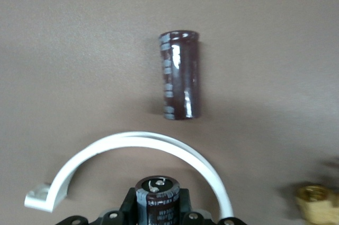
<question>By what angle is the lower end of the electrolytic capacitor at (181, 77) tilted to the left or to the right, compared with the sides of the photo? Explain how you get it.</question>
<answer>Ends: lower (181, 119); upper (181, 30)
Result: 0 degrees</answer>
